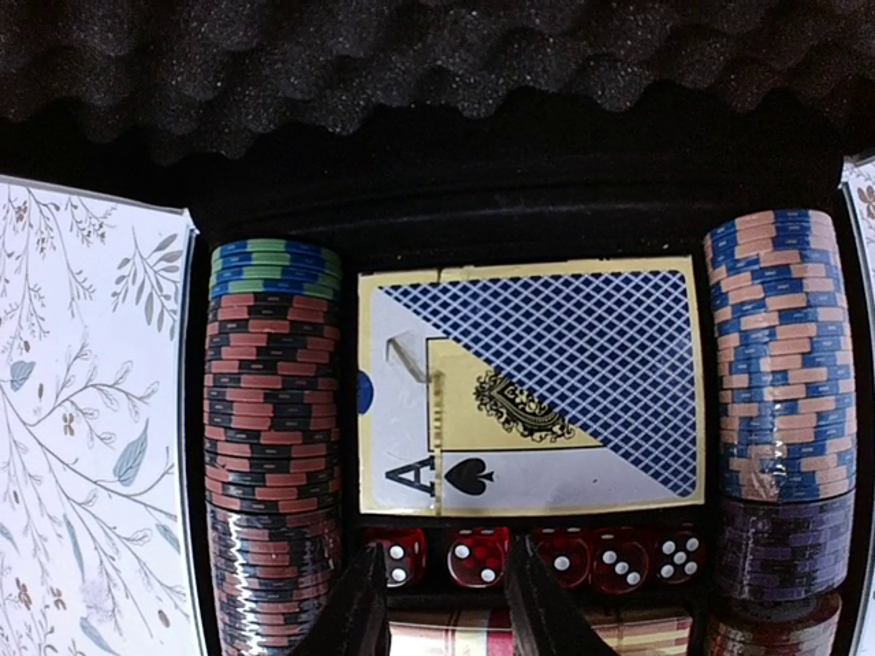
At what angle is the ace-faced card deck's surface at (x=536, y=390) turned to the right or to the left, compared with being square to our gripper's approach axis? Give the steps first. Normal (right, down, forward): (-0.19, -0.14, -0.97)
Fingers: (0.00, -0.43, 0.90)
Result: 12 degrees to the left
